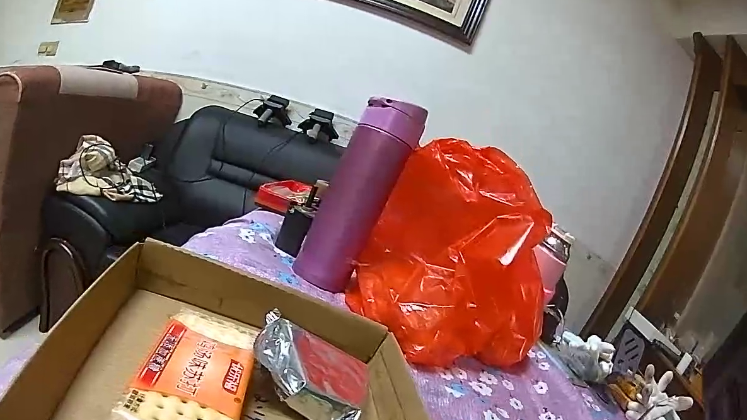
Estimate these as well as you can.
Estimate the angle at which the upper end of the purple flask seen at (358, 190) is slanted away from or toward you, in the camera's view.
3 deg away.
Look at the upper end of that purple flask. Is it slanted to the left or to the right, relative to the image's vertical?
Right.
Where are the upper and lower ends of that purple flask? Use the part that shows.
(403, 97) and (314, 285)
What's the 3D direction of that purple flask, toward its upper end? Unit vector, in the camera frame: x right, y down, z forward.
x=0.43, y=-0.90, z=0.03
